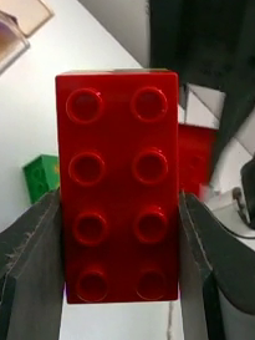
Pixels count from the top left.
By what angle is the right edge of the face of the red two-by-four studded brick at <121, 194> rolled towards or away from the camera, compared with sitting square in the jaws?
Away by 2°

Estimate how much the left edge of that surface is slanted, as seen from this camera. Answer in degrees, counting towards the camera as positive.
-1

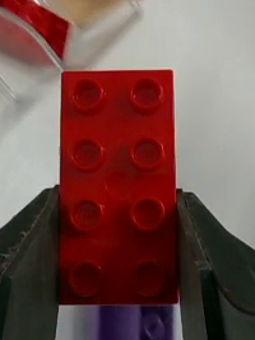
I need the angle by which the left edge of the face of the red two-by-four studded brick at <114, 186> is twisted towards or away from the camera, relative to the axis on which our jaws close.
0°

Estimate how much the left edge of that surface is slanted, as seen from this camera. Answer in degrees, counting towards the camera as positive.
-3

